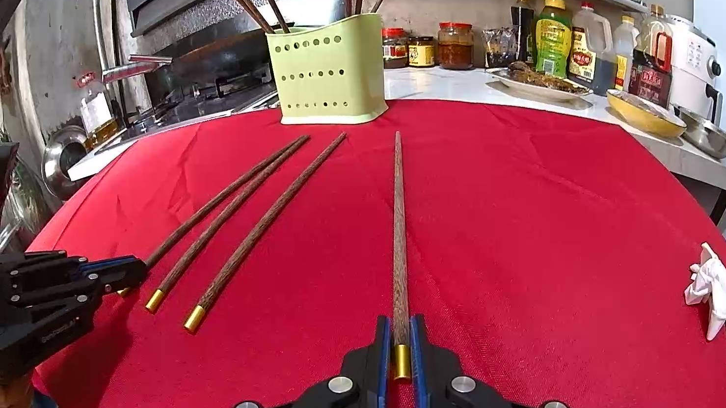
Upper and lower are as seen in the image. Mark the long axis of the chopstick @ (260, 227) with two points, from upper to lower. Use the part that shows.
(345, 133) and (188, 330)
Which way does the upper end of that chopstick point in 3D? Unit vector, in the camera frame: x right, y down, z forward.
[0.31, -0.56, 0.77]
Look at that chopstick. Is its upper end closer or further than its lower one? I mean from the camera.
further
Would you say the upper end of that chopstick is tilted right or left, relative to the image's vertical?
right
